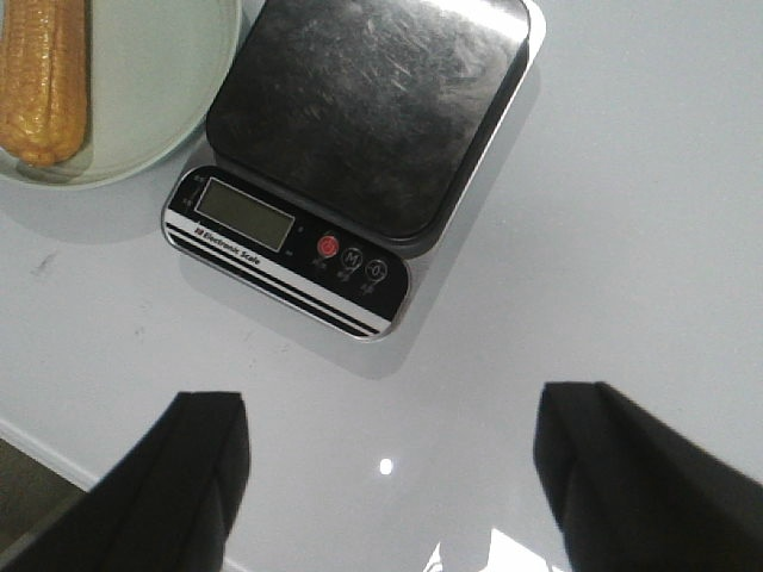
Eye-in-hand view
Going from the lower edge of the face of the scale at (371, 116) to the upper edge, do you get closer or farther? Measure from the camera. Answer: farther
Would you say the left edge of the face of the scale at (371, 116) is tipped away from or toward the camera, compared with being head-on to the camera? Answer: away
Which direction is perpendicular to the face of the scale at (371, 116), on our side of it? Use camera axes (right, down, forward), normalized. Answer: x=-0.12, y=-0.11, z=-0.99
